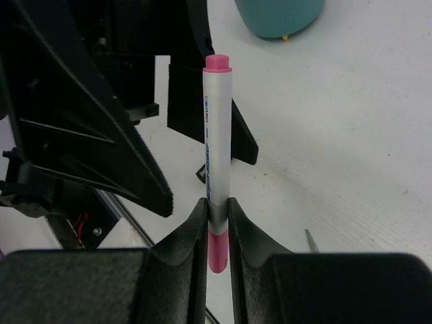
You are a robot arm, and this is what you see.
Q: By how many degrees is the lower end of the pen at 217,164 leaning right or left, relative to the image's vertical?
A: 0 deg
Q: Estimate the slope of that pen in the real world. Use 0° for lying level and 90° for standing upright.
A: 42 deg
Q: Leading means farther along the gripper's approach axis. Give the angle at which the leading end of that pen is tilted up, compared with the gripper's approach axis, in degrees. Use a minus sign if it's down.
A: 63
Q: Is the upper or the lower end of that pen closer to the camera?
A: upper
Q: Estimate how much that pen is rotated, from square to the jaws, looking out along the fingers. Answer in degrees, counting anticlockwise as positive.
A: 0
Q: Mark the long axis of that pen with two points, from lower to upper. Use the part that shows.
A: 218,273 and 217,54
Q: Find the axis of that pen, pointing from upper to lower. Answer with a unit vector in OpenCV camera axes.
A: [0.01, 0.92, 0.39]
